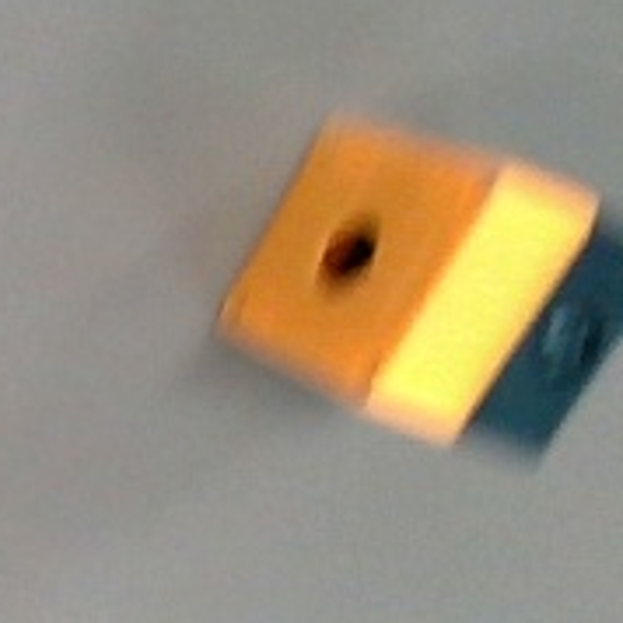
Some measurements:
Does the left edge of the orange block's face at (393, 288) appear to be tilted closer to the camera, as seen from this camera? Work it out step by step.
Normal (right, down, forward): [-0.68, -0.32, -0.66]
Result: no
